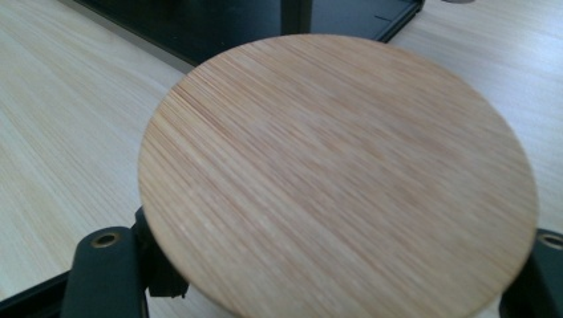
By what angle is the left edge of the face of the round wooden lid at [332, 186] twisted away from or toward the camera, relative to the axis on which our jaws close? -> 2° away
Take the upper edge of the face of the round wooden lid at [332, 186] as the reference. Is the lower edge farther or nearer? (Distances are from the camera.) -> nearer
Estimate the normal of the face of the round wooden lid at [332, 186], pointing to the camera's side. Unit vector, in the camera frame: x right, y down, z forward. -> [-0.02, -0.55, -0.84]
